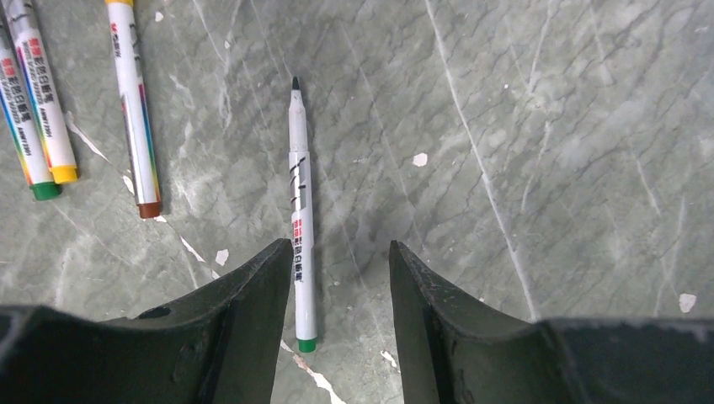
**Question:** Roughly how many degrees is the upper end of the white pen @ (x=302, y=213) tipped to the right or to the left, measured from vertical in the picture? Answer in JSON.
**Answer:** {"direction": "left", "degrees": 3}

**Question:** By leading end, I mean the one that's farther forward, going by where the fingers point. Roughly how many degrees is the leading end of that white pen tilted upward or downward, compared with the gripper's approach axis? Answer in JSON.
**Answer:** {"direction": "up", "degrees": 44}

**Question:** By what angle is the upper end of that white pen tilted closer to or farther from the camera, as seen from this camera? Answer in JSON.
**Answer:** {"direction": "closer", "degrees": 7}

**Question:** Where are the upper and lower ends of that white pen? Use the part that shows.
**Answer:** (x=296, y=77) and (x=308, y=351)

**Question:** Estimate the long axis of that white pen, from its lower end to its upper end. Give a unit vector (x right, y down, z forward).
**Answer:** [-0.03, -1.00, -0.08]

